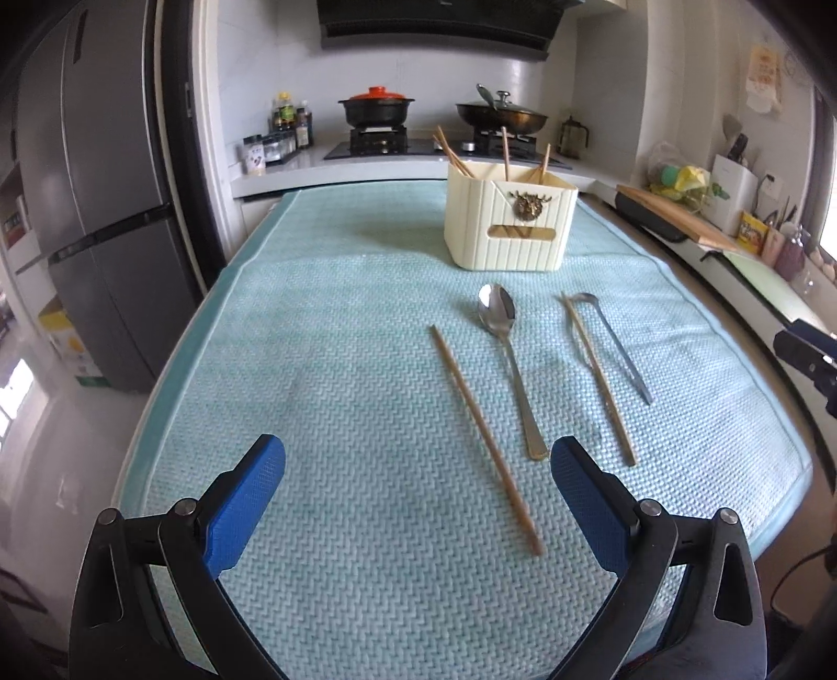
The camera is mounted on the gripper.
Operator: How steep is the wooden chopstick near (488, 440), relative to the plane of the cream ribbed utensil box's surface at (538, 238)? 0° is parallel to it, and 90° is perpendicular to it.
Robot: 80°
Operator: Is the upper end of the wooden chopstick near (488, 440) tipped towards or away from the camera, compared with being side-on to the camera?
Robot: away
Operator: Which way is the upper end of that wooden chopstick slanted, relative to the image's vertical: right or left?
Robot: left
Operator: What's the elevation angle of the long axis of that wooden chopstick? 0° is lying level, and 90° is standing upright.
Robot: 1°
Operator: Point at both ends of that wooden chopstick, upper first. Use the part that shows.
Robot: (432, 325) and (541, 555)
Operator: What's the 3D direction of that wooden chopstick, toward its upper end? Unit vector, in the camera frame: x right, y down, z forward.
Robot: (-0.26, -0.63, 0.73)
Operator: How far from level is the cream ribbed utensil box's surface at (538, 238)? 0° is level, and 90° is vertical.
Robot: 90°
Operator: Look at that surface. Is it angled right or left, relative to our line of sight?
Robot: right
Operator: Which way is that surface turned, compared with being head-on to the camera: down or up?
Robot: down
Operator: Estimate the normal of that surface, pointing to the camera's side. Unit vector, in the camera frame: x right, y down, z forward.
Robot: (0.09, 0.66, -0.74)
